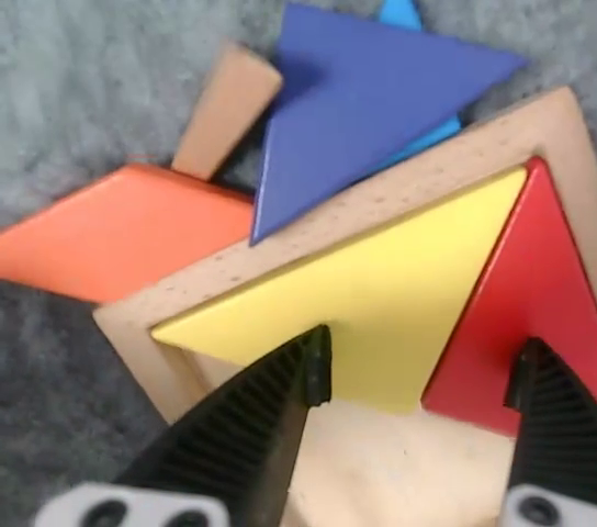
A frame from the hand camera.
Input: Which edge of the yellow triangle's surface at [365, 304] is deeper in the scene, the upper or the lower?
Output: The lower edge
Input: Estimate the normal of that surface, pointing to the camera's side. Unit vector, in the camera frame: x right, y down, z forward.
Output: [-0.08, 0.50, -0.86]
